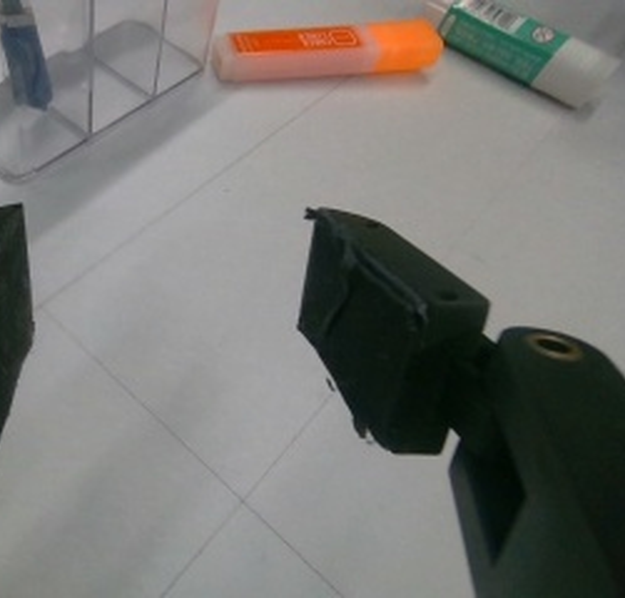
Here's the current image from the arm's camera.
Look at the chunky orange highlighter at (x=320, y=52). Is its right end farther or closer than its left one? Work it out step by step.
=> Ends: right (x=441, y=44); left (x=212, y=59)
Axis, left to right (right, down, forward): x=0.90, y=-0.12, z=0.42
Result: Farther
